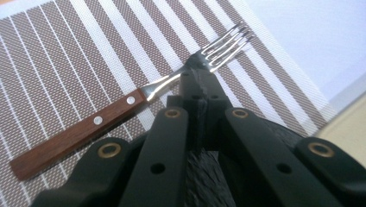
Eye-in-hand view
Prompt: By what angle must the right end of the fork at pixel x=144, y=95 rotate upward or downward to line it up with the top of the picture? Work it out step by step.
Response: Ends: right x=250, y=31; left x=14, y=173
Result: Turn it 31° down

